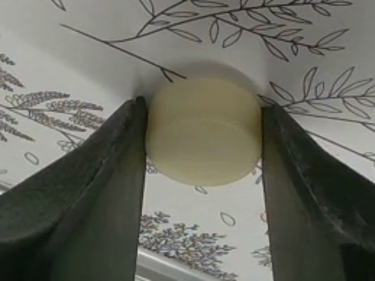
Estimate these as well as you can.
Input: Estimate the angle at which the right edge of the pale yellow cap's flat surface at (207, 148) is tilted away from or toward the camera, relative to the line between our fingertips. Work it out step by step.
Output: Normal (right, down, forward): (-0.06, 0.71, -0.70)
Line between the fingertips: (1.00, 0.01, -0.04)
Result: Toward by 2 degrees
